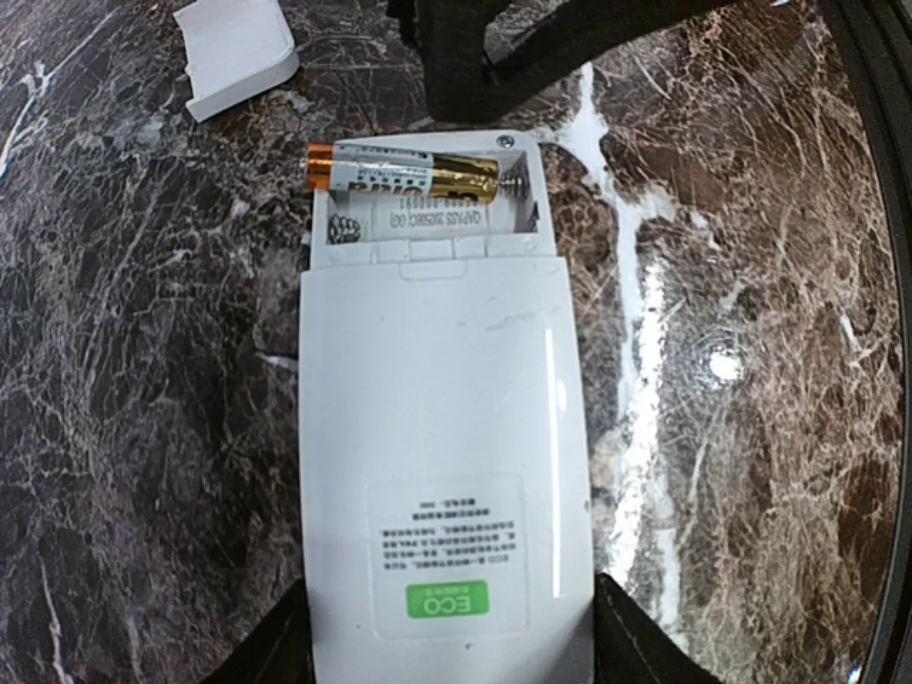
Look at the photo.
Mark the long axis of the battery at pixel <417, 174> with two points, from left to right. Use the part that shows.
<307, 164> and <526, 190>
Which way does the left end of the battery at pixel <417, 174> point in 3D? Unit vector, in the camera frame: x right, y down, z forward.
x=-0.97, y=-0.07, z=-0.22
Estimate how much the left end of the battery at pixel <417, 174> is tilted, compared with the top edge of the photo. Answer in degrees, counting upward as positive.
7
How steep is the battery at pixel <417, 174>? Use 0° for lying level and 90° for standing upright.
14 degrees.
